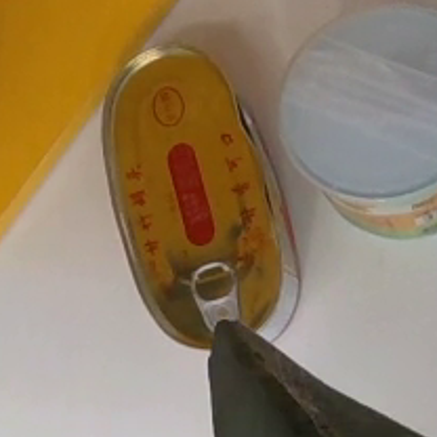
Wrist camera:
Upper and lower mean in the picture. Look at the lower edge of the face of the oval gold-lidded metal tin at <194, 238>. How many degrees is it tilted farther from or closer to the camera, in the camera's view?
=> closer by 11 degrees
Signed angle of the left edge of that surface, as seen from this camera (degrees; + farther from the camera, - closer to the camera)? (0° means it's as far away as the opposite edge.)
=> 19
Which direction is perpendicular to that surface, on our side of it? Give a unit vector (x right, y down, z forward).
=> [-0.29, -0.20, -0.93]
